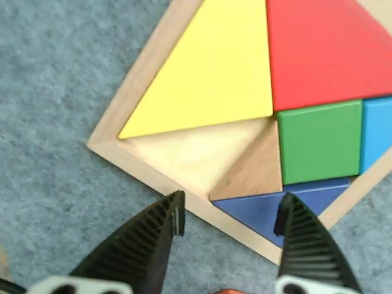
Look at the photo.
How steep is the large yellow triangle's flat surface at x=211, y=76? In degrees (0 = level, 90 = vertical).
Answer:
1 degree
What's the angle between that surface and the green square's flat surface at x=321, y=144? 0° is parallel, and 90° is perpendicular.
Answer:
1 degree
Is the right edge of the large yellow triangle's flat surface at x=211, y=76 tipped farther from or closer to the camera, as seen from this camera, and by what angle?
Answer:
0 degrees
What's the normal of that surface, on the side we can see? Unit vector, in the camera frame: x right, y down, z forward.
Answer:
x=-0.05, y=0.38, z=-0.93
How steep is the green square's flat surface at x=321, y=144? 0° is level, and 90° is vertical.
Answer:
1 degree
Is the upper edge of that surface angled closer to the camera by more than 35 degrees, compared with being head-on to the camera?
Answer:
no
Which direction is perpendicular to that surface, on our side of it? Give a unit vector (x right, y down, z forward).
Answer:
x=-0.03, y=0.38, z=-0.92
